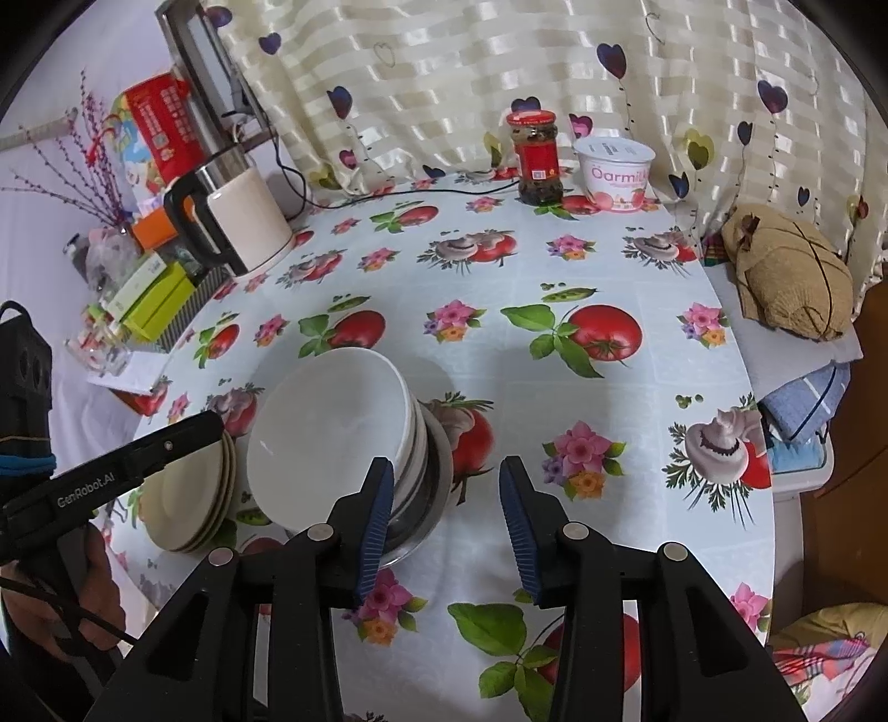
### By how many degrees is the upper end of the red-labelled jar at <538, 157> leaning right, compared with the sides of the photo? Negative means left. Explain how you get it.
Ends: upper <531, 109>; lower <542, 205>
Result: -7

